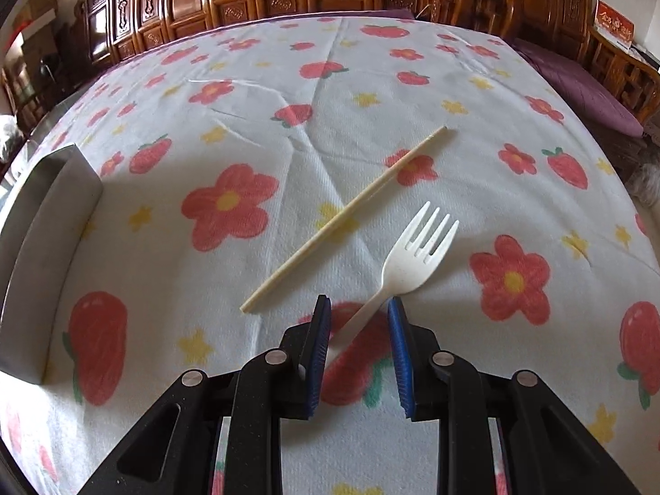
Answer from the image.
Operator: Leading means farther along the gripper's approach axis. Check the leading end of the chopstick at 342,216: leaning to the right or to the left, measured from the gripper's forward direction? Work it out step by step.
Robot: Ends: right 445,125; left 241,310
Axis, left to right (right, down, forward): x=0.69, y=-0.66, z=0.31
Fingers: x=0.10, y=-0.29, z=0.95
Result: to the right
